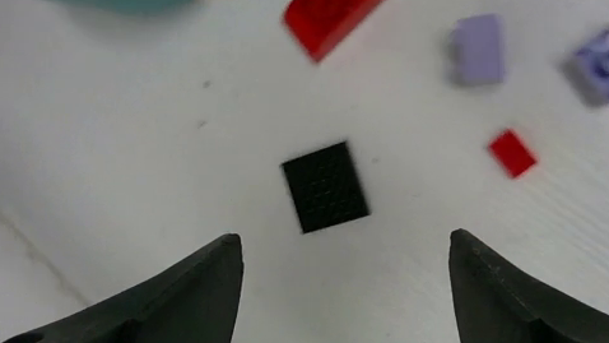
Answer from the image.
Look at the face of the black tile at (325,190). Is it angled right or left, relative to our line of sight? Left
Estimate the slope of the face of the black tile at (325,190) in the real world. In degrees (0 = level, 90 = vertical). 1°
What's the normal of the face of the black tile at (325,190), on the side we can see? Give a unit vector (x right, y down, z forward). [-0.44, 0.08, -0.90]
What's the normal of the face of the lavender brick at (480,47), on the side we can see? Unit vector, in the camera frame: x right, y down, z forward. [-0.43, 0.06, -0.90]
